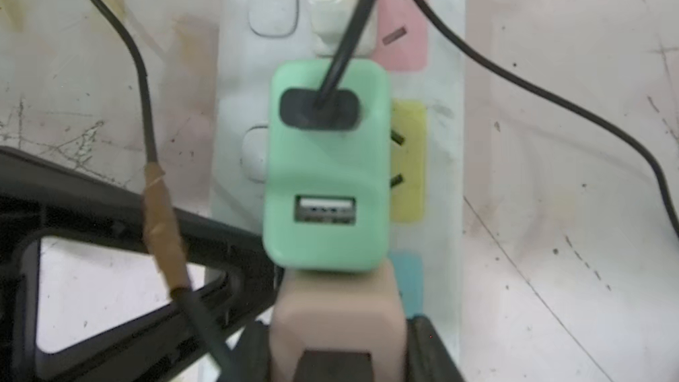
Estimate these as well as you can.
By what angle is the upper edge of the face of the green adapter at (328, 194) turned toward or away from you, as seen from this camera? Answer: Toward me by 3 degrees
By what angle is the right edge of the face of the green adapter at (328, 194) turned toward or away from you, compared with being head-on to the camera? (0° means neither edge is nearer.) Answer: Toward me by 2 degrees
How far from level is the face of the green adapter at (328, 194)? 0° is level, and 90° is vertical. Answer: 5 degrees
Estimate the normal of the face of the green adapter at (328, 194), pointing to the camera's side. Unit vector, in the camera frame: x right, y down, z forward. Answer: [-0.02, 0.05, -1.00]
